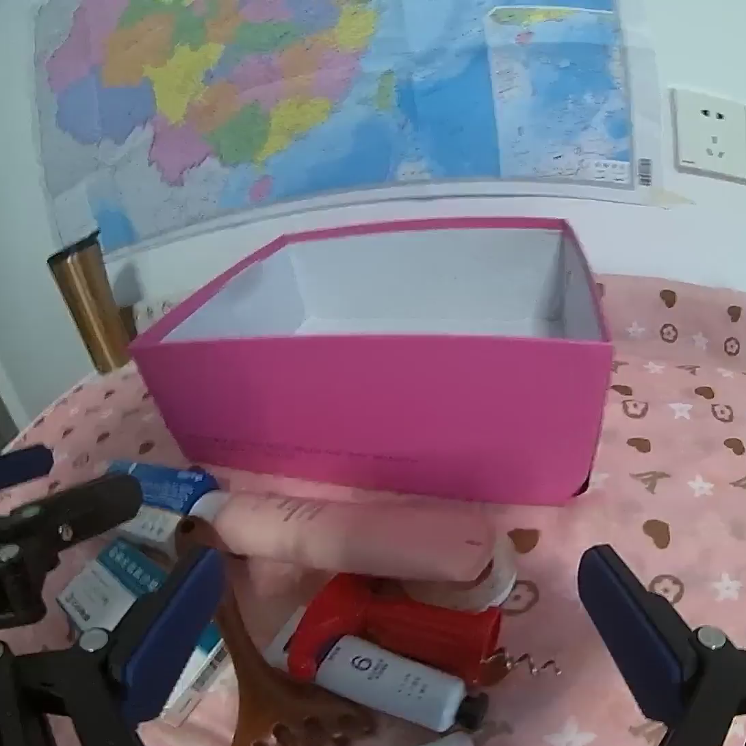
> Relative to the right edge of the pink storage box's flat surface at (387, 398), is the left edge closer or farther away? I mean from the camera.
Farther away
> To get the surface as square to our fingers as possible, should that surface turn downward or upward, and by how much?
Turn it 27 degrees up
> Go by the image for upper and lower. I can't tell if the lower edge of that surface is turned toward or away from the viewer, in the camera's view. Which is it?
Away
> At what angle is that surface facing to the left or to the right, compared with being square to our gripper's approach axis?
18 degrees left
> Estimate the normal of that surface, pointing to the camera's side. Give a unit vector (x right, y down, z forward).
[-0.32, 0.54, -0.78]
